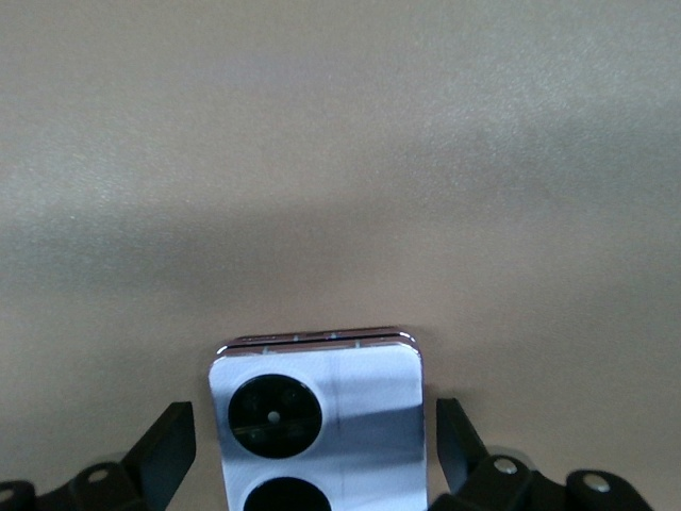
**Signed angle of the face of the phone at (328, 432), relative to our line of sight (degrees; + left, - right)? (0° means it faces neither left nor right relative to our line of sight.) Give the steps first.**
Normal (right, down, forward): [0.00, 0.15, -0.99]
Result: 2

